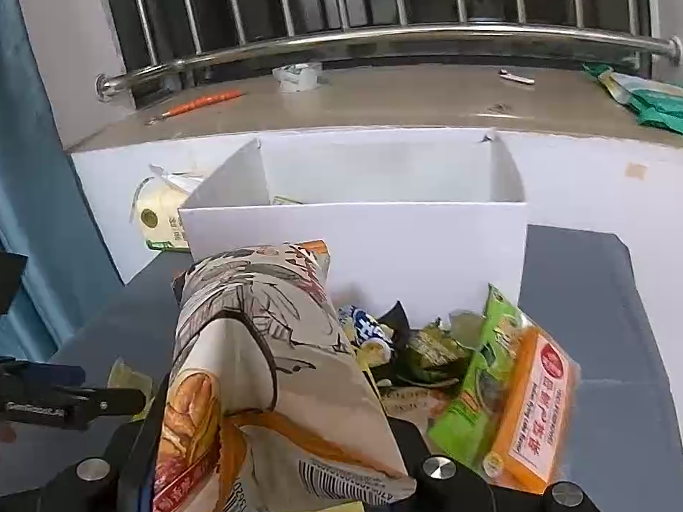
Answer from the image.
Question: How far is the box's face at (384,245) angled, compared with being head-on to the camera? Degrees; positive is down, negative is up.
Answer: 31

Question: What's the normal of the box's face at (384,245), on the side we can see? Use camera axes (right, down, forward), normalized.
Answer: [-0.16, 0.53, -0.83]

